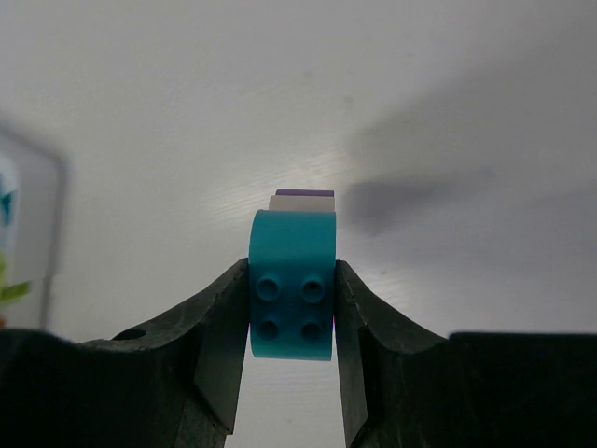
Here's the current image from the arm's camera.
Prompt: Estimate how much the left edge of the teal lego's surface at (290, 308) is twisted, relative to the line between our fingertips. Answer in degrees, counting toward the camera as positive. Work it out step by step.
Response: Normal (right, down, forward): x=-0.04, y=0.18, z=-0.98
Line between the fingertips: x=1.00, y=0.00, z=-0.03
Result: -1

